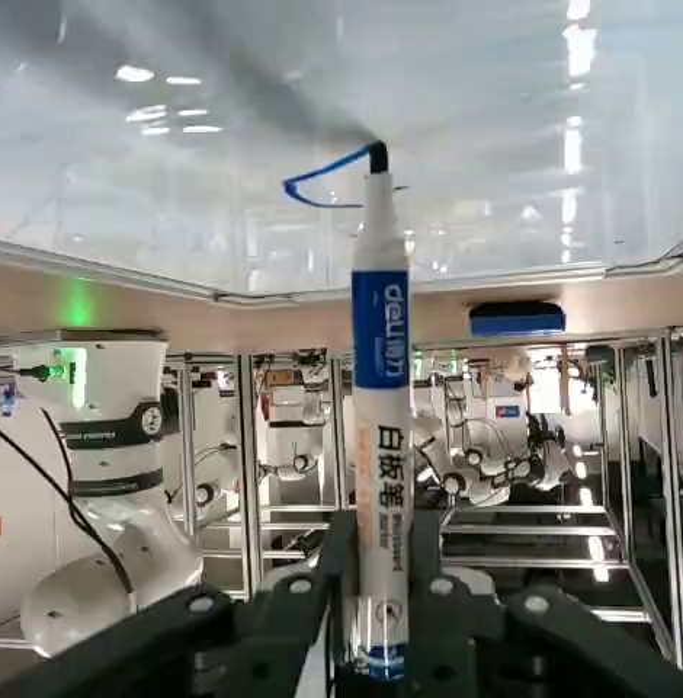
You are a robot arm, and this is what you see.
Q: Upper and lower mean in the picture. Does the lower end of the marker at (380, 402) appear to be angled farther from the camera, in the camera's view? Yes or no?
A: yes
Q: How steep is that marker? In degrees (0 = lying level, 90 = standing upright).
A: 83 deg
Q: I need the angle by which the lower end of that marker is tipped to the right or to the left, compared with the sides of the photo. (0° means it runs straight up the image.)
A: 0 deg
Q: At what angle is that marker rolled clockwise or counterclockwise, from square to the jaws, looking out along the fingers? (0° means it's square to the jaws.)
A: 0 deg
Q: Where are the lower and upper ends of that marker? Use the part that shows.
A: (383, 680) and (379, 143)
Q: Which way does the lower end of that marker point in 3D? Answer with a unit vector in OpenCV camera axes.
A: (0.01, 1.00, 0.09)
